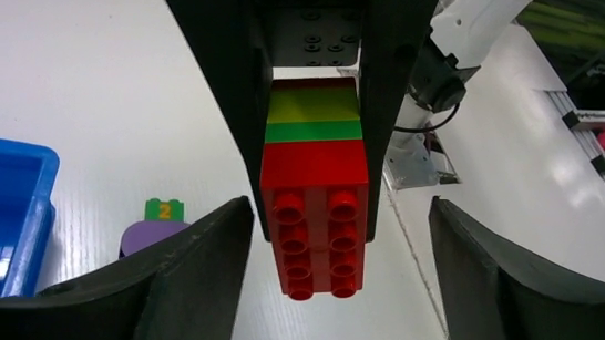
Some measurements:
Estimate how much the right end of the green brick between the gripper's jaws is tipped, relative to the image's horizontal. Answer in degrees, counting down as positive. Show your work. Ends: right (361,129); left (264,133)
Result: -2
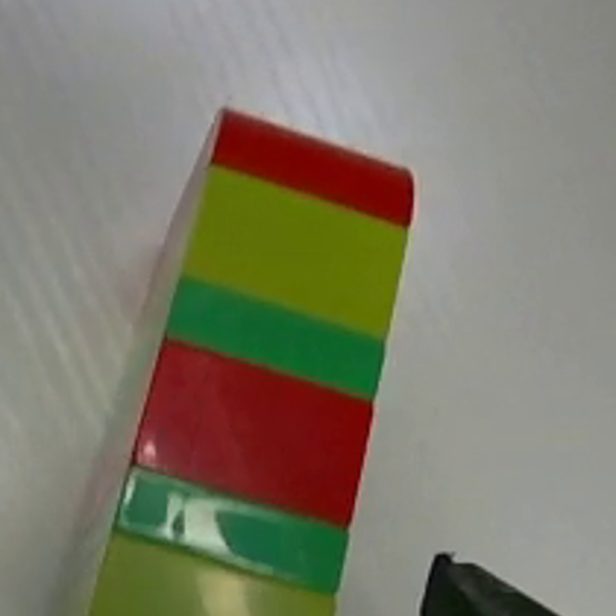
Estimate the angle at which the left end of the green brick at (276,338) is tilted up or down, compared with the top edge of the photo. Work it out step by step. Ends: left (173,305); right (381,371)
Result: 18 degrees up.
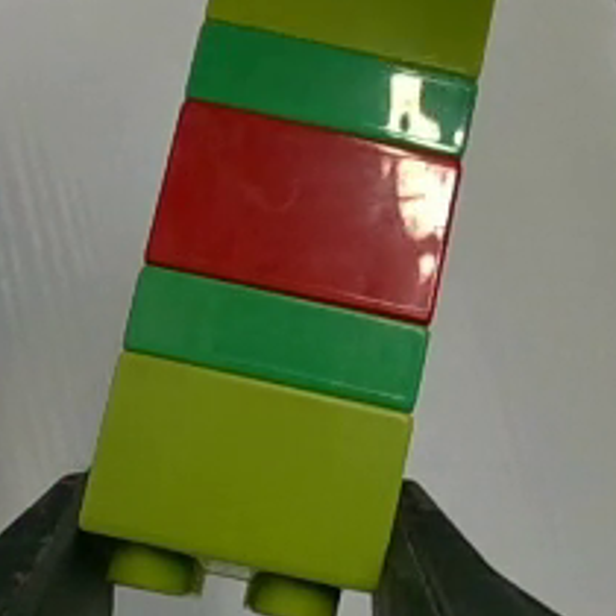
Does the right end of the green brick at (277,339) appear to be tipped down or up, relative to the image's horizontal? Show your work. Ends: right (420,374); left (133,305)
Result: Down.
